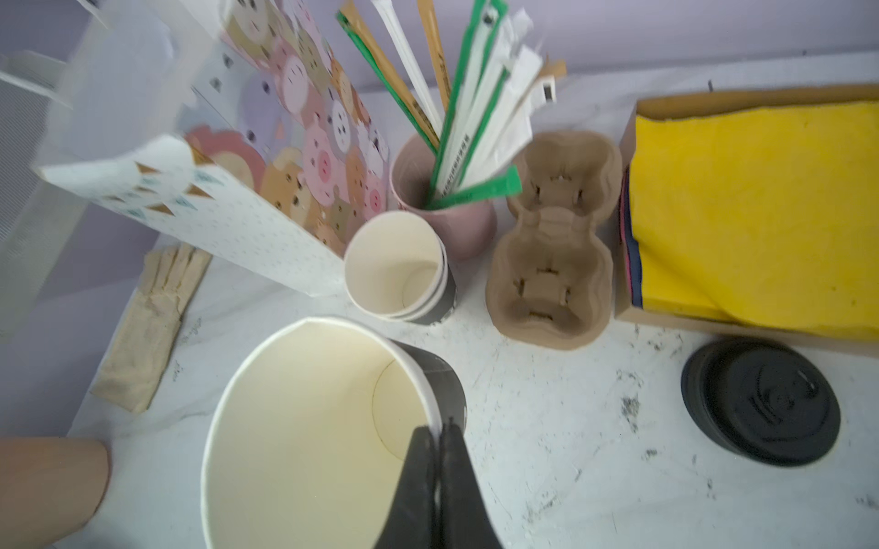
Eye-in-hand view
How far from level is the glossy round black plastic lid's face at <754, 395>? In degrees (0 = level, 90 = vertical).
6 deg.
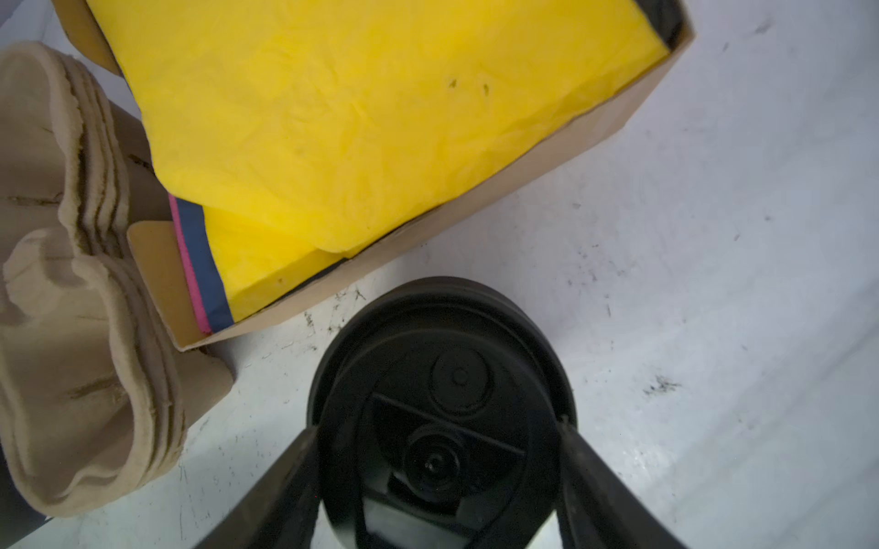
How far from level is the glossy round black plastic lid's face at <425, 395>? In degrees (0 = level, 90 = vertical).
10 deg.
